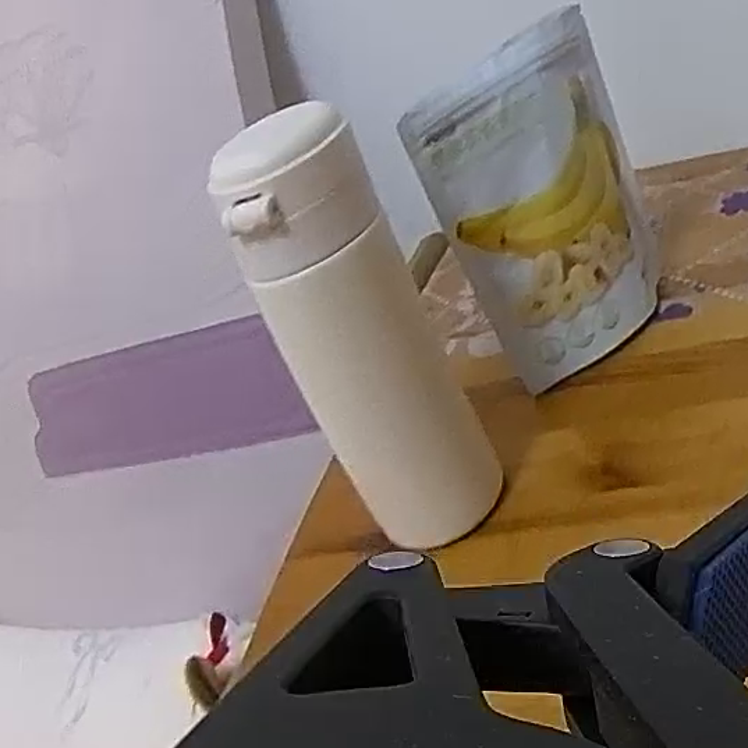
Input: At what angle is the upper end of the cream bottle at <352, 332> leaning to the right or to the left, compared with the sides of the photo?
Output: left by 26 deg
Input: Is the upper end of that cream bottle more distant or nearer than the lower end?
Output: nearer
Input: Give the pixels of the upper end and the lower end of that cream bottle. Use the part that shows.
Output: <262, 119> and <463, 536>
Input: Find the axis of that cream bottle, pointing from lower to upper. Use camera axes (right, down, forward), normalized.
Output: x=-0.43, y=-0.78, z=-0.46
